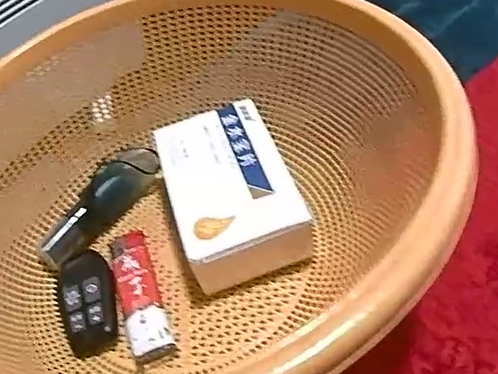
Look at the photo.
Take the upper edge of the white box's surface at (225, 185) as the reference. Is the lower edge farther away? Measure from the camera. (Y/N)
N

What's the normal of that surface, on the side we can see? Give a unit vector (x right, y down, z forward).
(-0.17, -0.63, -0.76)

